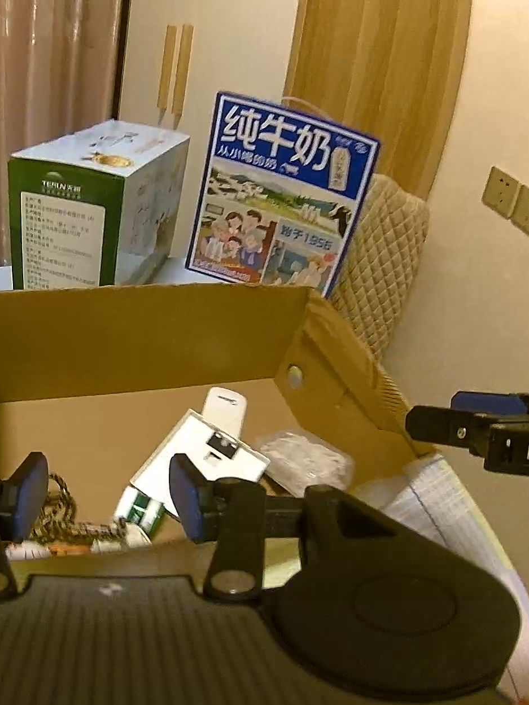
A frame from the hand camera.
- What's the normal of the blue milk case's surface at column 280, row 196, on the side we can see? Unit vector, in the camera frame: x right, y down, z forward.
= x=-0.11, y=0.58, z=-0.81
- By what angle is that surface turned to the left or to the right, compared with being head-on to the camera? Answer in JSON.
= {"direction": "left", "degrees": 3}
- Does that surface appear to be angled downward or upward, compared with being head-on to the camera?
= down
